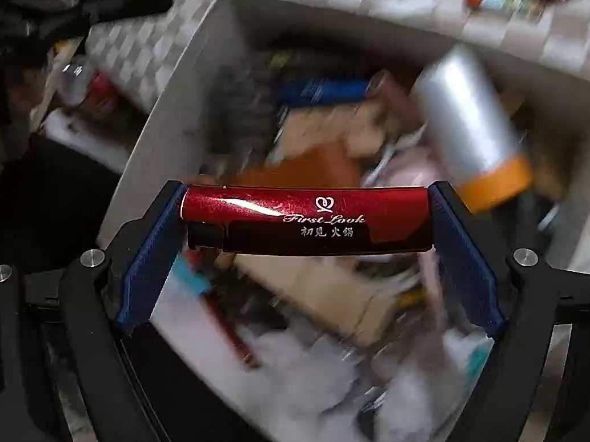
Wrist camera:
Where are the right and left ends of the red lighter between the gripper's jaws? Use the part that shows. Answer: (433, 220) and (178, 215)
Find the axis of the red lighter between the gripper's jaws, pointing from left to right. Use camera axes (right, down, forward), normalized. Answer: (1.00, 0.03, 0.06)
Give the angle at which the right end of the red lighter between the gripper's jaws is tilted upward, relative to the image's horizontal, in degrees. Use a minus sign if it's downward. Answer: -1
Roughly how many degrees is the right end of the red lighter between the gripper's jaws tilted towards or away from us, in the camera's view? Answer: 6 degrees away
